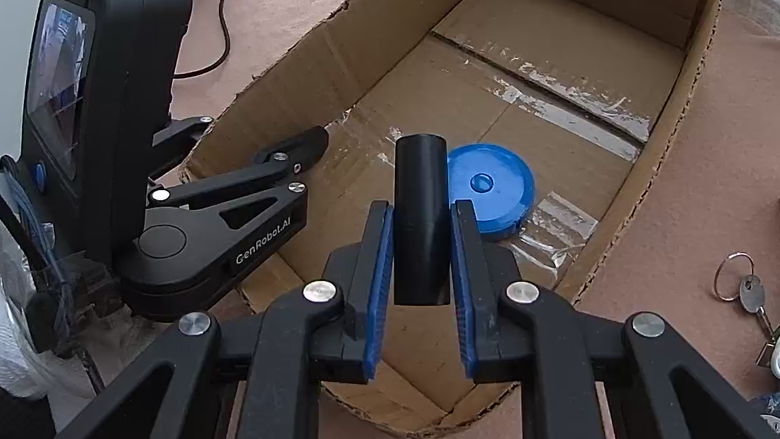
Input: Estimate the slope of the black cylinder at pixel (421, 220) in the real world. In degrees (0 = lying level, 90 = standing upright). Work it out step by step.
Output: Ends: upper (422, 134); lower (420, 305)
Axis, lower to upper (right, down, forward): (0.02, -1.00, 0.06)
Up: (-0.24, -0.33, -0.91)
Result: 16°.
